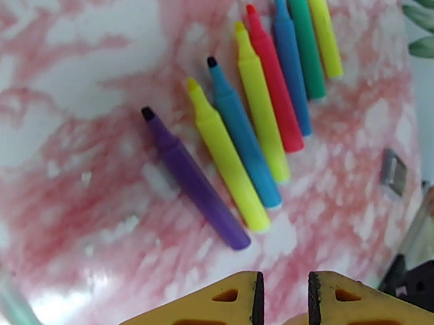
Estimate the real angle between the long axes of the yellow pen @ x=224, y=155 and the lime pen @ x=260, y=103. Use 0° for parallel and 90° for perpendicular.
10°
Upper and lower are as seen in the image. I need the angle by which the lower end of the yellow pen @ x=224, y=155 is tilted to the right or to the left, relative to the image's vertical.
right by 25°
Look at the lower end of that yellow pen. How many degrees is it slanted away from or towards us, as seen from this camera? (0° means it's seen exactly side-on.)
away by 28°
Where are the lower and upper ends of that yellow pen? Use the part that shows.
x=262, y=232 and x=189, y=77
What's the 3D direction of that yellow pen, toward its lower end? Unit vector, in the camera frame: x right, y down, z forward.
x=0.39, y=0.80, z=0.46
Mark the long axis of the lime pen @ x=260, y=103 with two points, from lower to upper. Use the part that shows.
x=282, y=183 and x=238, y=22
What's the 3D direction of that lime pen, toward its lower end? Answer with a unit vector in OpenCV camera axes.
x=0.28, y=0.89, z=0.35
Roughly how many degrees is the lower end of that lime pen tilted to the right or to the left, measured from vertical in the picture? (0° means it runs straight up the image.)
right by 15°
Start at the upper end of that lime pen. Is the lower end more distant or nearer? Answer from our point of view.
more distant
